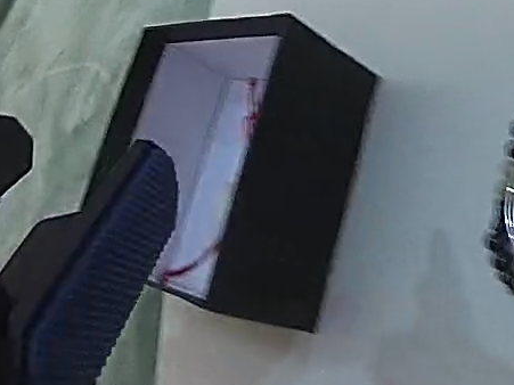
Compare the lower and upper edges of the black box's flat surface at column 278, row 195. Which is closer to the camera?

upper

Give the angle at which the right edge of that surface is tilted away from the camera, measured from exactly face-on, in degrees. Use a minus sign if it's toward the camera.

44

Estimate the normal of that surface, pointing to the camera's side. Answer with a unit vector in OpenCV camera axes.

(0.67, 0.11, -0.73)

